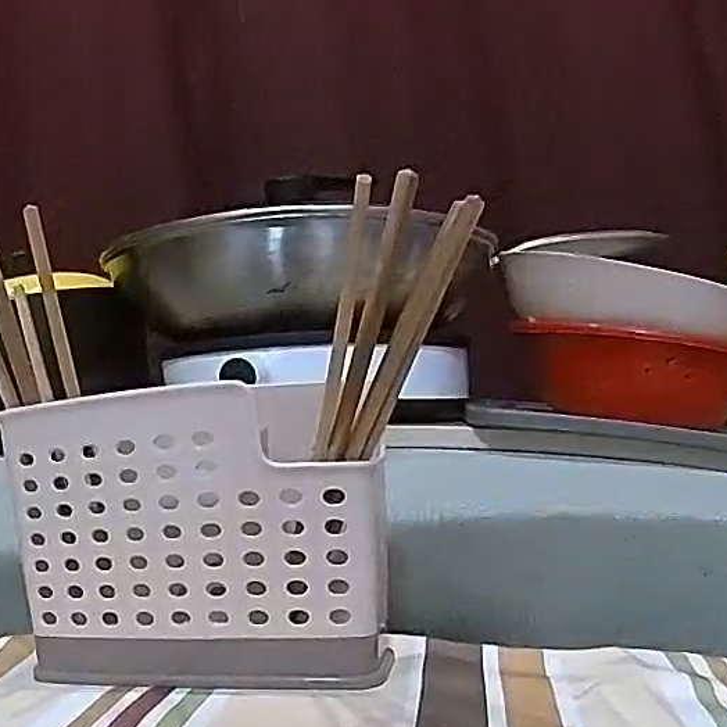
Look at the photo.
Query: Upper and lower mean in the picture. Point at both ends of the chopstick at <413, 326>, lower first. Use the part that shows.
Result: <352, 462> and <473, 194>
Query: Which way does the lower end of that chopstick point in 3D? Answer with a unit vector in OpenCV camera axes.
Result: (-0.36, 0.86, 0.36)
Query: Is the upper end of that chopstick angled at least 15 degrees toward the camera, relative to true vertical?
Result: Yes
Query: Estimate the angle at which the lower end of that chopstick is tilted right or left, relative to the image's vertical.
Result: Left by 24 degrees
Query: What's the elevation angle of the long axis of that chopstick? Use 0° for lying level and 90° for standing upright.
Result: 55 degrees
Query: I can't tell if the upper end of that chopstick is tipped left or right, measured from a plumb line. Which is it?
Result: Right
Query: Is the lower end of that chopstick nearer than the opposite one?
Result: No
